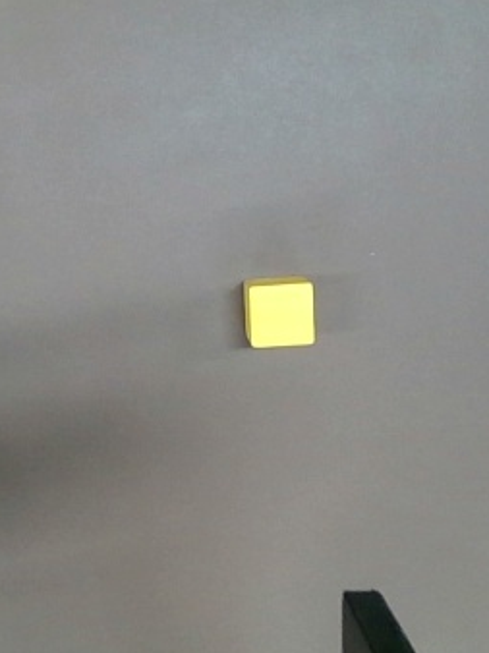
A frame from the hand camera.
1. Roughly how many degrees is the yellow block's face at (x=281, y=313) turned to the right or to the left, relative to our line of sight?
5 degrees right
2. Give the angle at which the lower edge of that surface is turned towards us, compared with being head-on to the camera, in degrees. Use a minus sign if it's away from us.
-7
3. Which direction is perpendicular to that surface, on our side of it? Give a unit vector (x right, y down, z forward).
x=0.04, y=0.14, z=-0.99
